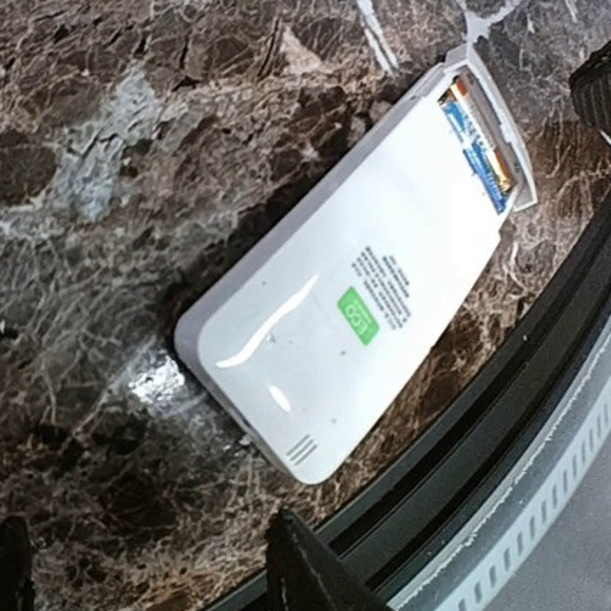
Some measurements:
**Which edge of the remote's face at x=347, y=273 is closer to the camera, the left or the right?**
Left

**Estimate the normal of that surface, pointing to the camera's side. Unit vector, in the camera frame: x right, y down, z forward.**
x=0.56, y=0.04, z=-0.83

